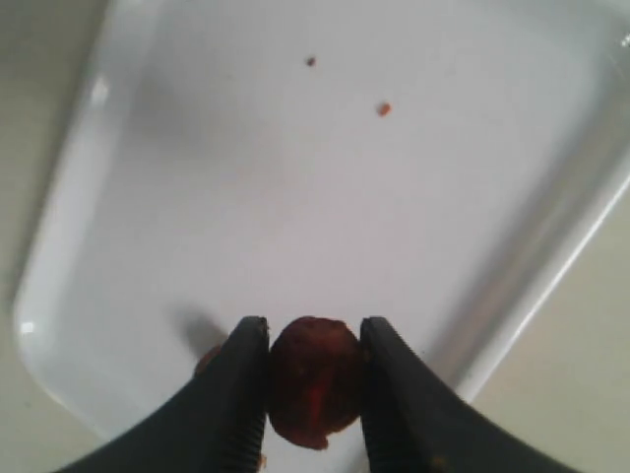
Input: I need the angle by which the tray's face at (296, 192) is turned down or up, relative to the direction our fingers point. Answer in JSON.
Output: {"direction": "up", "degrees": 9}
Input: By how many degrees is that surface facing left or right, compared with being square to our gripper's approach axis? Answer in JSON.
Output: {"direction": "left", "degrees": 20}
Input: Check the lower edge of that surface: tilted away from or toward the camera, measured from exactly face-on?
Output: Away.
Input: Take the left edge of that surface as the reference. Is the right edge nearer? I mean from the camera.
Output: Yes.
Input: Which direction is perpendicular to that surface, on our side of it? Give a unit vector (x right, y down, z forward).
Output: (-0.32, 0.22, -0.92)
